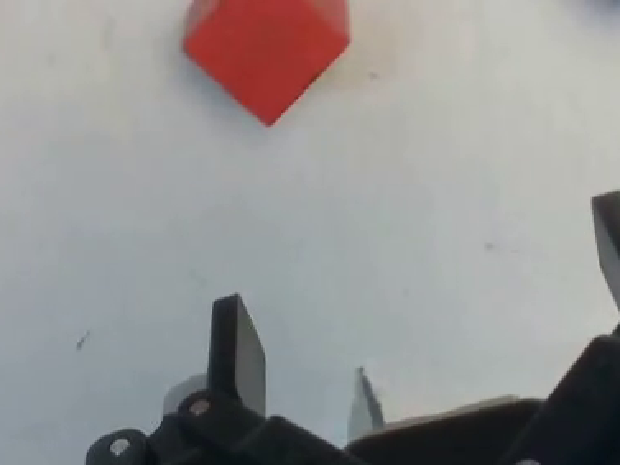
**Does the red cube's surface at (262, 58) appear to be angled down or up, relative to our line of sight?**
Down.

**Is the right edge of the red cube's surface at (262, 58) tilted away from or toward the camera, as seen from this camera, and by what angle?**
Toward the camera by 2 degrees.

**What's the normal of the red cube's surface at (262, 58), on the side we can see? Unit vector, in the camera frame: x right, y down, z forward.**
x=0.00, y=0.52, z=-0.86

